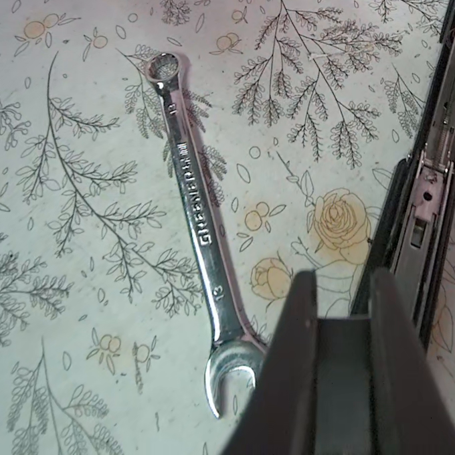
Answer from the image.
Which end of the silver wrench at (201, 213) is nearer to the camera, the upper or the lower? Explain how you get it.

Ends: upper (161, 53); lower (247, 401)
Axis, lower to upper (right, down, forward): (-0.31, -0.92, 0.26)
Result: lower

